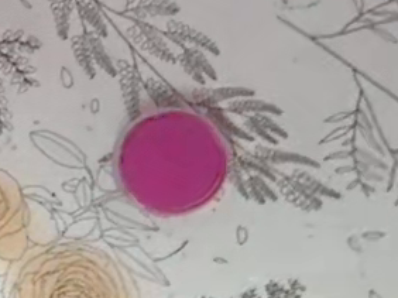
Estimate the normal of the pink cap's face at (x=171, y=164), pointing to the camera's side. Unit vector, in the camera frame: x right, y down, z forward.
[0.14, -0.06, -0.99]

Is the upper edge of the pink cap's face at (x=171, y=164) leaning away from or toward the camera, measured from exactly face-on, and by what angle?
Away by 2 degrees

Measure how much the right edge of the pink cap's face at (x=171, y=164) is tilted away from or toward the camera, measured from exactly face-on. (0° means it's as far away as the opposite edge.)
Away by 7 degrees

